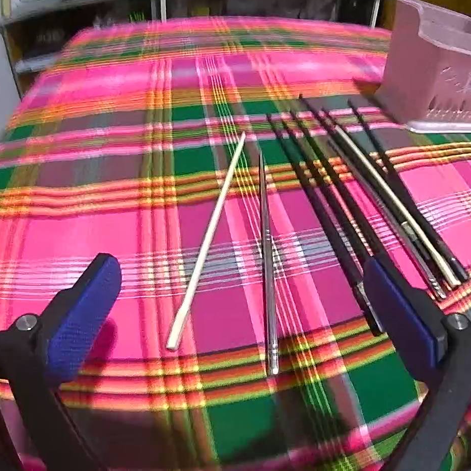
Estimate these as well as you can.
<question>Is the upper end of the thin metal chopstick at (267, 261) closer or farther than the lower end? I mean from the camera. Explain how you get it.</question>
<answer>Ends: upper (260, 146); lower (272, 375)
Axis, lower to upper (right, down, forward): x=0.01, y=-0.82, z=0.57
Result: farther</answer>
